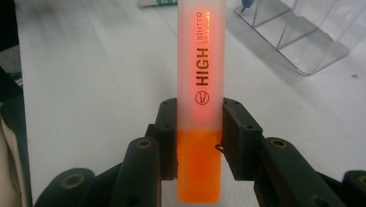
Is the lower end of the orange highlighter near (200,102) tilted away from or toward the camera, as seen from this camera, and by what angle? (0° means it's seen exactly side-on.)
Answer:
away from the camera by 3°
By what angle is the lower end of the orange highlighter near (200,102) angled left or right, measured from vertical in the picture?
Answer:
left by 2°
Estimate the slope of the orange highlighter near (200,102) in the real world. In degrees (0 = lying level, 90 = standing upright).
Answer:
30°
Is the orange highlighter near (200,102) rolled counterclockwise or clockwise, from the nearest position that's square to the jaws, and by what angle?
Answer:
clockwise by 1°
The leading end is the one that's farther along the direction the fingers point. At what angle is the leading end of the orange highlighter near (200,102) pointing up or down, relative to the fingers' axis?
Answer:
up by 75°
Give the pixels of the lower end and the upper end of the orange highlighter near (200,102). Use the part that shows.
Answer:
(196,203) and (203,0)
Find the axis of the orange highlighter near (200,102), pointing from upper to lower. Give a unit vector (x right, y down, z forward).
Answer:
x=-0.03, y=1.00, z=0.06
